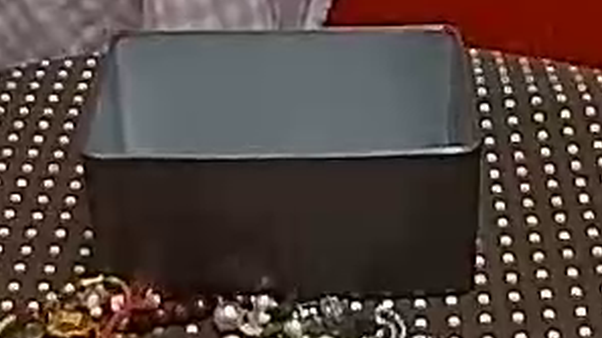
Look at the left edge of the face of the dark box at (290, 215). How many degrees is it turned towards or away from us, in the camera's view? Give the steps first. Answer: Normal (right, down, forward): [0.02, 0.56, -0.83]
Result: 1 degree towards
